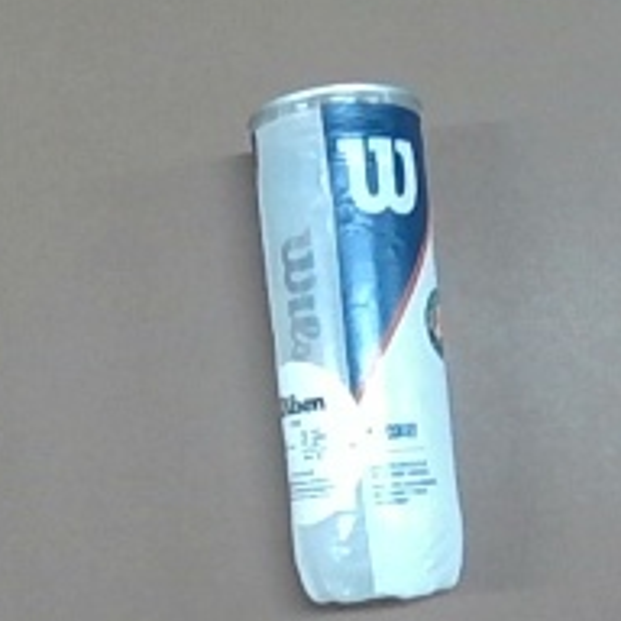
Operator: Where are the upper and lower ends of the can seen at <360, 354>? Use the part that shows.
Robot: <339, 86> and <379, 600>
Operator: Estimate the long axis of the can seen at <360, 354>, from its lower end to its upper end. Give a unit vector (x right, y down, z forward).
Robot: (-0.08, -0.99, 0.13)
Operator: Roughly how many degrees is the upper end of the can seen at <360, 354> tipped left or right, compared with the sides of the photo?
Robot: 4° left
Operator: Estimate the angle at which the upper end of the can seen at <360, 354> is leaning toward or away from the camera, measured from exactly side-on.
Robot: 6° away
